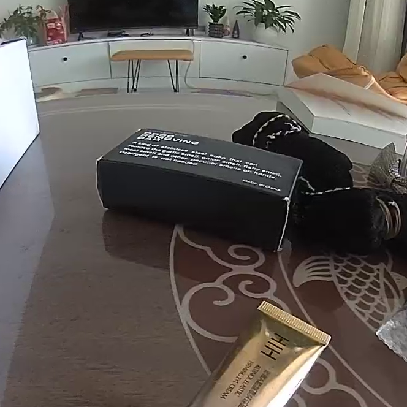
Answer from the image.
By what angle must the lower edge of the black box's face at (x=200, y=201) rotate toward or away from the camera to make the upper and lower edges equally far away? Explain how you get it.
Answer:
Normal (right, down, forward): x=-0.32, y=0.45, z=-0.84
Result: turn it toward the camera by 28 deg
